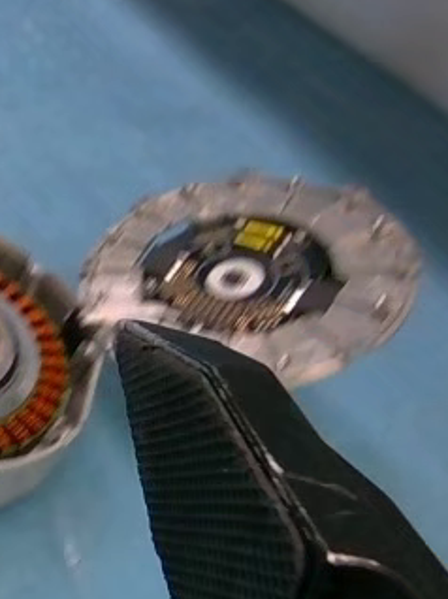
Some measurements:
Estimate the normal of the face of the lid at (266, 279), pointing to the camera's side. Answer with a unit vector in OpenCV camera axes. (-0.04, -0.60, -0.80)
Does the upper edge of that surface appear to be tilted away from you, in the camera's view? Yes.
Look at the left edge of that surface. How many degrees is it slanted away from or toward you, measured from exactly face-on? 1° away.
